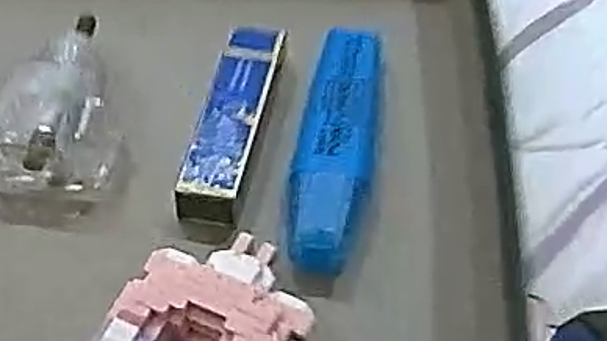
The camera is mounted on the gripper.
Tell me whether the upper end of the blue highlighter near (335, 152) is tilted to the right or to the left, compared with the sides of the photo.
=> Right.
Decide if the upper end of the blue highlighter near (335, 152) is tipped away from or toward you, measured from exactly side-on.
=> Away.
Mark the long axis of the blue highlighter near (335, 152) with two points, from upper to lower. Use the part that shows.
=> (355, 28) and (313, 275)
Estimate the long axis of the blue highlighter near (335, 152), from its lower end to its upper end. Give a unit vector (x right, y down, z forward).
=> x=0.15, y=-0.73, z=0.67
